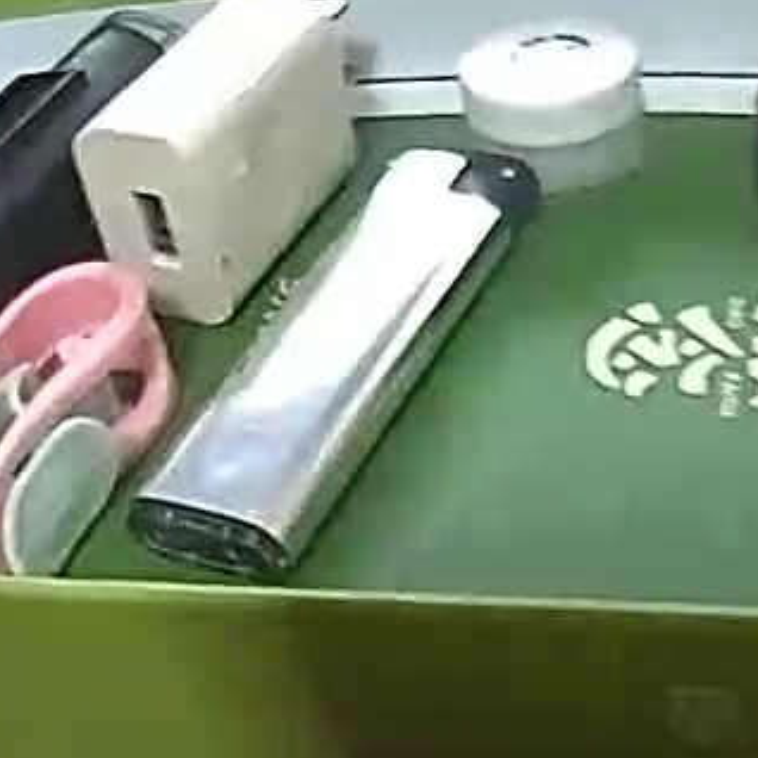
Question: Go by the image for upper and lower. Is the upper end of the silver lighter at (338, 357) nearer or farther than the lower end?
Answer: farther

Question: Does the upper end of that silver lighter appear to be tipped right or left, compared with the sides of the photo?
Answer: right

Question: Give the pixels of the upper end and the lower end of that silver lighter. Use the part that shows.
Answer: (496, 143) and (185, 575)

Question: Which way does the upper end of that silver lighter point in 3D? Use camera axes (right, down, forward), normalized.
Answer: x=0.44, y=-0.65, z=0.62

